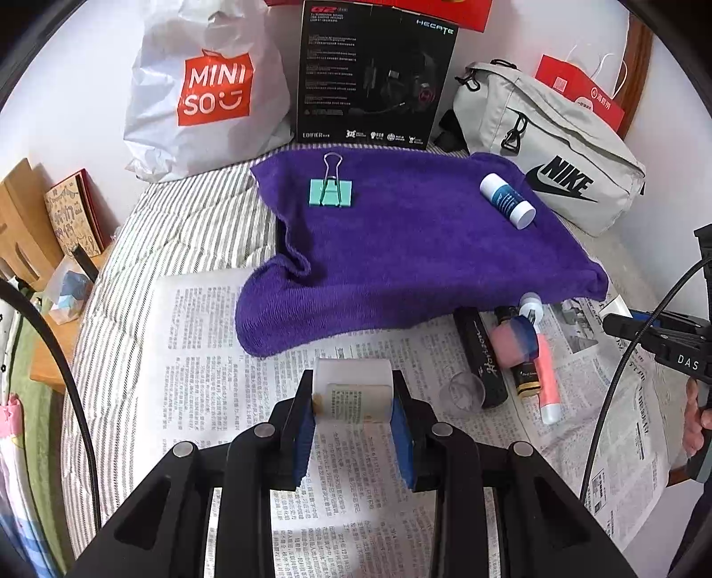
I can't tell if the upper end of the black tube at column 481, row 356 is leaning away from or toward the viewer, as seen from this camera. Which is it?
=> Away
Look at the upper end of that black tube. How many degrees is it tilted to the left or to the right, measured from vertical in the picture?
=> Left by 21 degrees
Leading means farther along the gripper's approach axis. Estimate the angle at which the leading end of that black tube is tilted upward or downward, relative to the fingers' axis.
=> Up by 40 degrees
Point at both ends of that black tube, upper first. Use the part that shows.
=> column 461, row 307 and column 499, row 405
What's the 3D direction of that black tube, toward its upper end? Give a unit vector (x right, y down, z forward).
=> x=-0.18, y=-0.77, z=0.61
